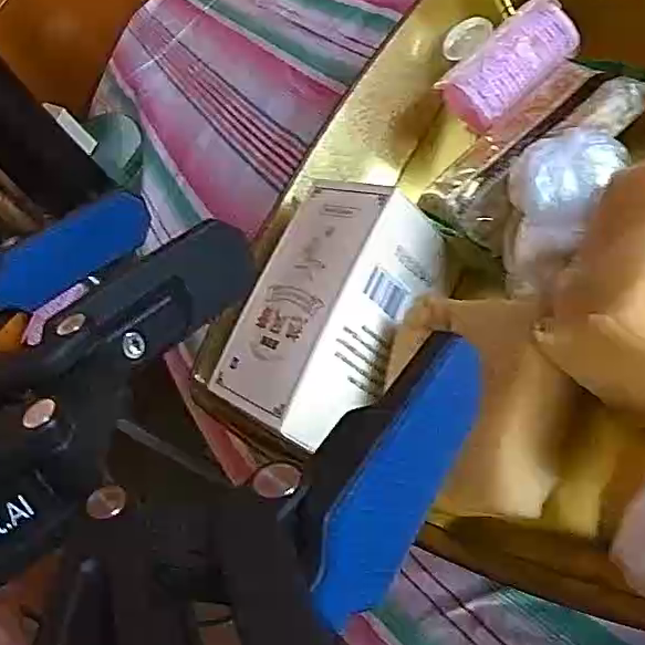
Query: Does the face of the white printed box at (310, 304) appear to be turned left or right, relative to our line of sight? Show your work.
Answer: Normal (right, down, forward): [-0.65, -0.45, -0.61]
Result: left
